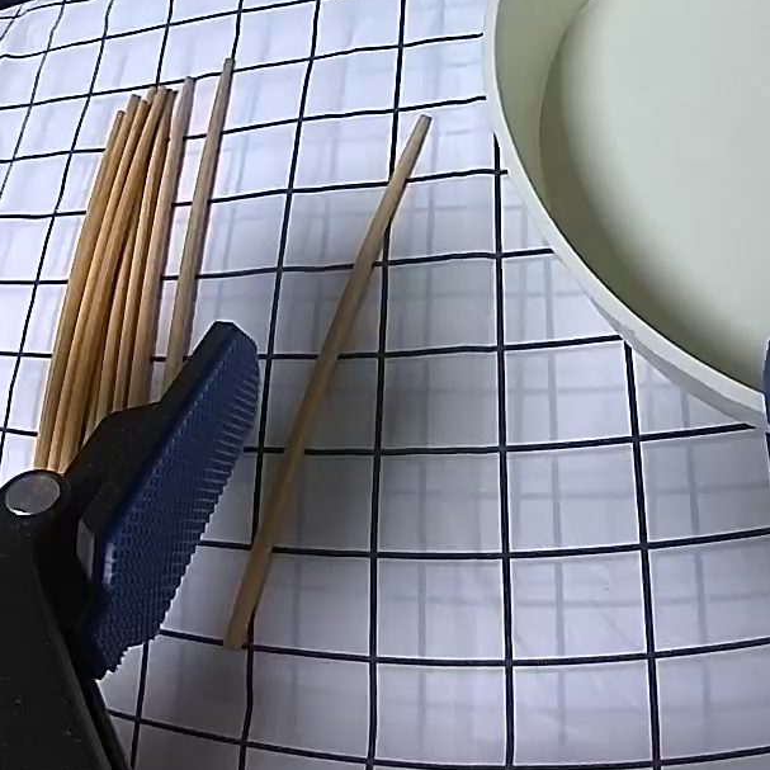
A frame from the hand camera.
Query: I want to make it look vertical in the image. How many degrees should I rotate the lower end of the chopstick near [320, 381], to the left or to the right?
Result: Turn it right by 20 degrees.
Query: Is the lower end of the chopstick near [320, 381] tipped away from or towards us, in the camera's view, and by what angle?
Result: Towards by 12 degrees.
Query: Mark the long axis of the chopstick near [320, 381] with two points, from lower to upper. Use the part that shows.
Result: [228, 649] and [422, 113]
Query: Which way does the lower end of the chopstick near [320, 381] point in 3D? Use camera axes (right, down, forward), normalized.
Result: x=-0.32, y=0.93, z=-0.20
